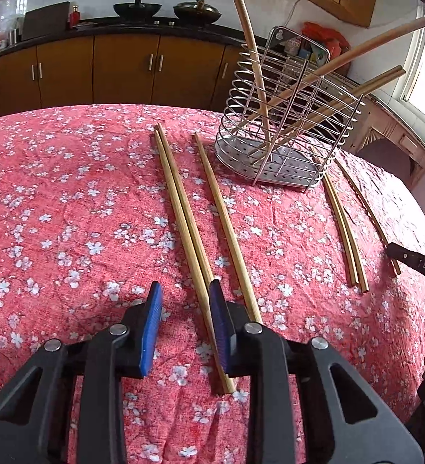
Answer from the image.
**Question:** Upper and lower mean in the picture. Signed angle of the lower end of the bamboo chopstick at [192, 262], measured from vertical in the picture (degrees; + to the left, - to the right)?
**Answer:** -15

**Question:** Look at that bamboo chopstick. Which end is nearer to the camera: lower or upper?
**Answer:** lower

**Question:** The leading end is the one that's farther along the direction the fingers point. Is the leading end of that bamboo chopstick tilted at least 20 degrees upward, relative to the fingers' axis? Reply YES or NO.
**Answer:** YES

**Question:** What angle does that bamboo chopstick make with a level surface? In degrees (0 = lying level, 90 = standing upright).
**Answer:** 1 degree

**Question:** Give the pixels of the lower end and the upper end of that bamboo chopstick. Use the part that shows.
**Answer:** [227, 393] and [157, 129]

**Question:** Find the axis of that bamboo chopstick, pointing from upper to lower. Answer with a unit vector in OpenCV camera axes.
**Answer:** (0.28, 0.81, -0.52)

